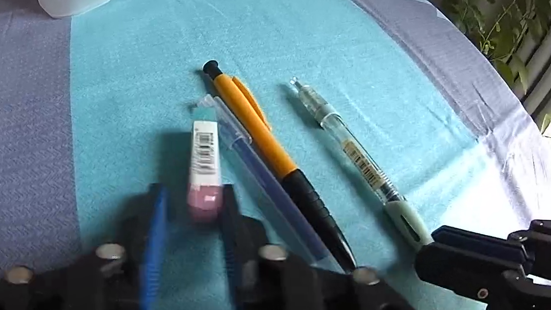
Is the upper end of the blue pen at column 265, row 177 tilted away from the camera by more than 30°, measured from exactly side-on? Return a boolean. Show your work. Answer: Ends: upper column 206, row 95; lower column 322, row 259
Axis, lower to upper (right, down, forward): x=-0.58, y=-0.75, z=0.31
Result: false
